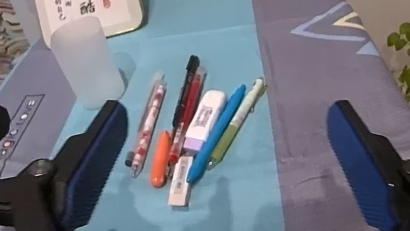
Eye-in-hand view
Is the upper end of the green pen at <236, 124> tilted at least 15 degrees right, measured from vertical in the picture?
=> yes
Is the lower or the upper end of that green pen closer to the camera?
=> the lower end
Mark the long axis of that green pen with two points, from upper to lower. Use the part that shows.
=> <262, 78> and <209, 169>
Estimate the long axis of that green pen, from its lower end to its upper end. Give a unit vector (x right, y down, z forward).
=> (0.49, -0.71, 0.51)
